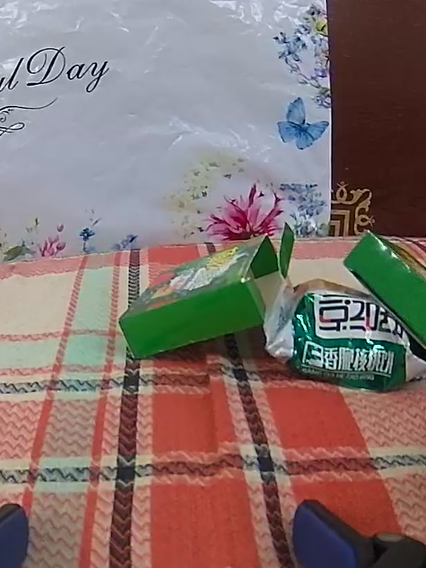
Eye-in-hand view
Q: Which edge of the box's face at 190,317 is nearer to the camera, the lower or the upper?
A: upper
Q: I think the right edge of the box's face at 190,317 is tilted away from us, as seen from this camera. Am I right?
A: no
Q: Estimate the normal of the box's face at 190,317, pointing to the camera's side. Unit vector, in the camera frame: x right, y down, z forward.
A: [-0.24, 0.28, -0.93]
